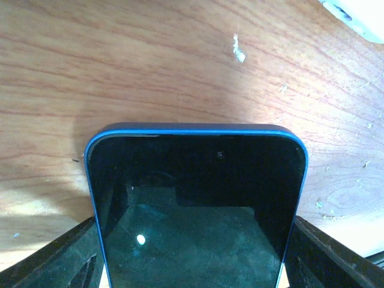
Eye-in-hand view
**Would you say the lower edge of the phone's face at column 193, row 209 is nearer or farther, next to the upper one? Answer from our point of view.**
farther

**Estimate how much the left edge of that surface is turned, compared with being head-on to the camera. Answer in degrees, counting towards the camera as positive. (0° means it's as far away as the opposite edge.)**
4

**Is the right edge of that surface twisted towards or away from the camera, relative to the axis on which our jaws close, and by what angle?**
3 degrees away

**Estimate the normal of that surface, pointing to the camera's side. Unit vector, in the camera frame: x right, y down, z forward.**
[0.05, 0.36, -0.93]

